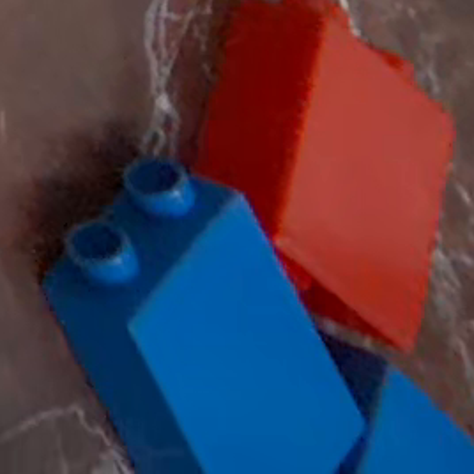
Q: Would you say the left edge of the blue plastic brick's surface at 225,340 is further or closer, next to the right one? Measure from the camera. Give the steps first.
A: Normal (right, down, forward): [0.79, 0.18, -0.58]
Result: closer
